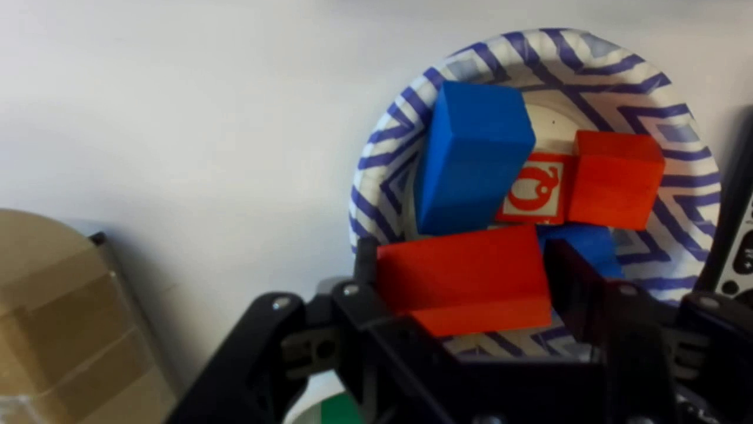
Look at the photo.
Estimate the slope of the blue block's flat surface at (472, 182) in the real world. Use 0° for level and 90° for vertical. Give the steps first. Normal (right, down, forward): [0.01, 0.71, -0.70]
Up: [-0.02, 0.24, -0.97]
Result: 31°
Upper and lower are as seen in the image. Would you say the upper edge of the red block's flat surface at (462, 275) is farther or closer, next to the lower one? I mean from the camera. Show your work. Normal (right, down, forward): [-0.16, -0.49, -0.86]
Result: farther
